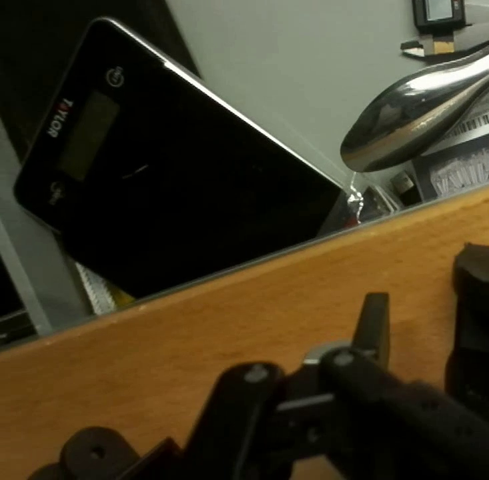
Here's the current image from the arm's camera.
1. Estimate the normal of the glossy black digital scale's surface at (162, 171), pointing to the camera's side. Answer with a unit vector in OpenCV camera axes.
[-0.48, 0.19, -0.86]
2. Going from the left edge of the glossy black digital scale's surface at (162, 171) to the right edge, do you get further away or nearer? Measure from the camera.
Nearer
